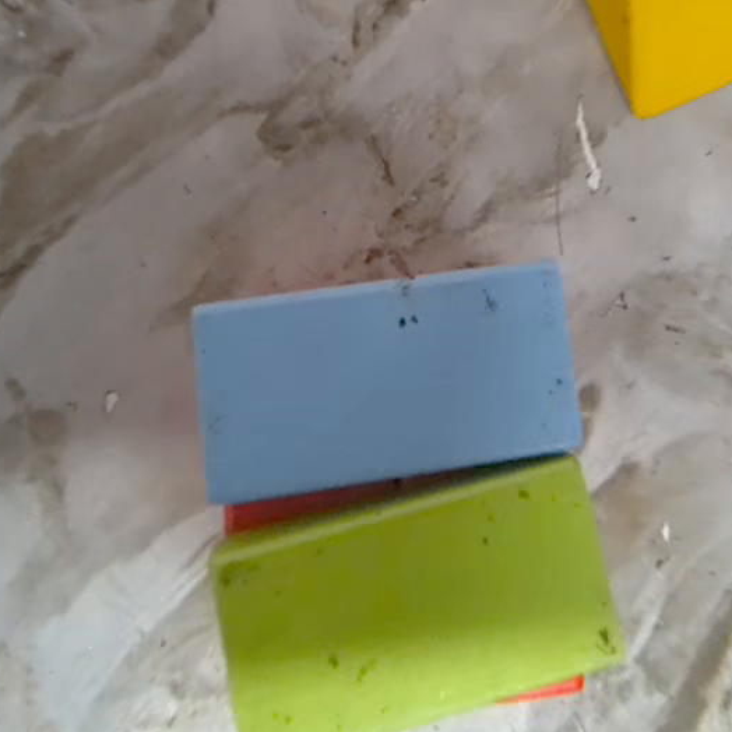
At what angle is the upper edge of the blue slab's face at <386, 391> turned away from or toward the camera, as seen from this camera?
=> 5 degrees toward the camera
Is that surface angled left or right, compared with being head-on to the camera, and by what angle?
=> 5 degrees right
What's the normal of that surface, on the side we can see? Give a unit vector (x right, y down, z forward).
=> x=0.06, y=0.06, z=-1.00
